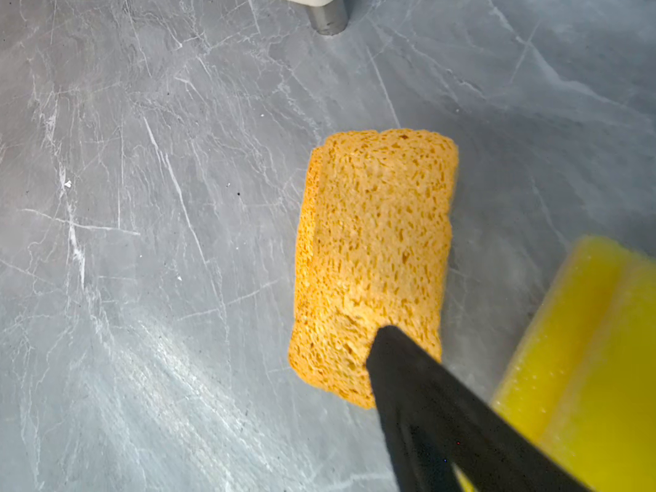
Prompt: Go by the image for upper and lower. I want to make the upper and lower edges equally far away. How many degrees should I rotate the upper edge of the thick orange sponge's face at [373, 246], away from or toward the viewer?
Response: Turn it toward the viewer by 4 degrees

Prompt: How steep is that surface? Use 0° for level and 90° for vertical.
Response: 2 degrees

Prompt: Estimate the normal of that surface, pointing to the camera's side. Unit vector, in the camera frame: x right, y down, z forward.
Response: (-0.16, -0.07, -0.98)

